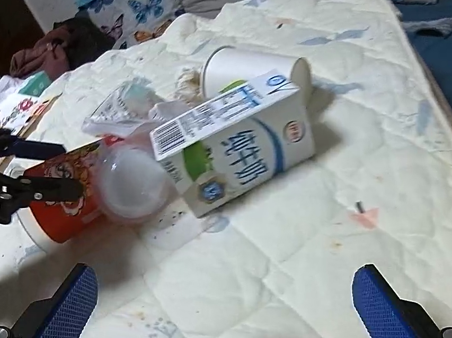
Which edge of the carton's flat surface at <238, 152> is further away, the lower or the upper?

lower

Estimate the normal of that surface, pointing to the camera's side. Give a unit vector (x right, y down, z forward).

x=0.30, y=0.57, z=-0.76

